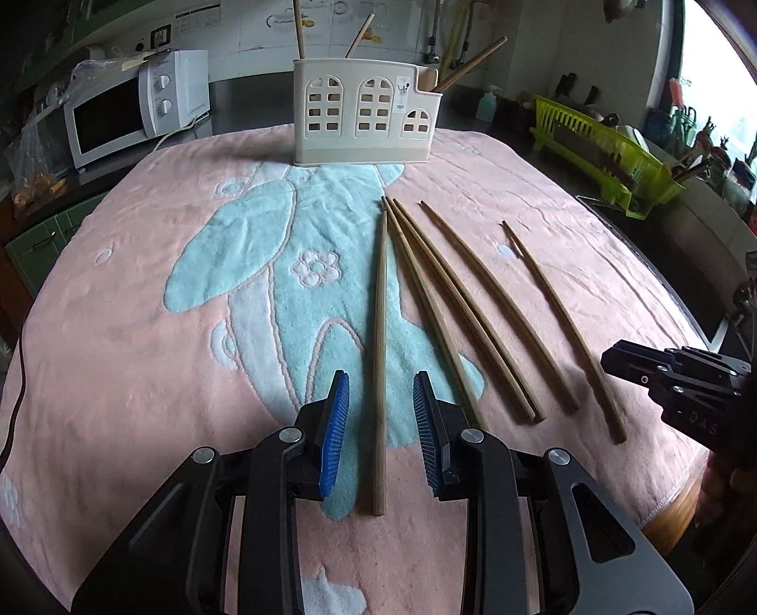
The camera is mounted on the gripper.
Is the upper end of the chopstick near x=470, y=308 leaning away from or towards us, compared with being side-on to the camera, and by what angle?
Away by 34 deg
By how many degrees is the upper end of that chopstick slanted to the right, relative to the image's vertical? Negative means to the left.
-33
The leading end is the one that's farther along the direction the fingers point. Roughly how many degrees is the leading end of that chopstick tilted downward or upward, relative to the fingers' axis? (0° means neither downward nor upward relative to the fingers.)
Up by 36 deg
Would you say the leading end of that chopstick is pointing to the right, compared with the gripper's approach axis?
No
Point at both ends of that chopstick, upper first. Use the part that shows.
x=392, y=200 and x=539, y=421
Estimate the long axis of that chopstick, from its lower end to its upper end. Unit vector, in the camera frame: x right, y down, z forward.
x=-0.33, y=-0.74, z=0.59
